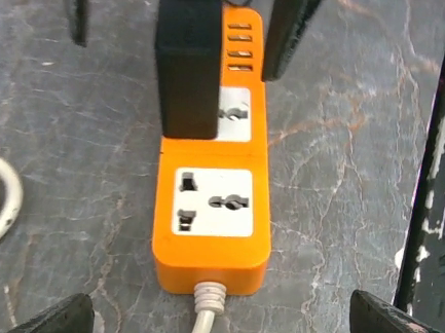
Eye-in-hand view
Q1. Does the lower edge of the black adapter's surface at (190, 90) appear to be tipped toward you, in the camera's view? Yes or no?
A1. no

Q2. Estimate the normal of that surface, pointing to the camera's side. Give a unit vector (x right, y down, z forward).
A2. [0.02, 0.79, -0.62]

